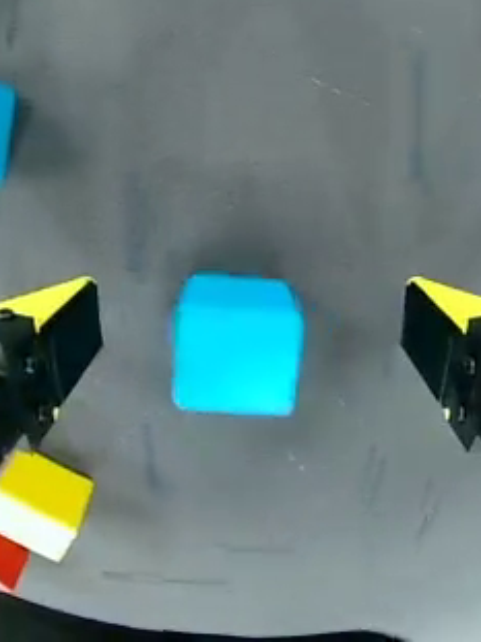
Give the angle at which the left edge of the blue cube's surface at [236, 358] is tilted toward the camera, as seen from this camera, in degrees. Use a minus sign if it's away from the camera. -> 1
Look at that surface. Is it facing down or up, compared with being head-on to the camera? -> down
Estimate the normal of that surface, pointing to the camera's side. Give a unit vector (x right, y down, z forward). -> (0.03, 0.39, -0.92)
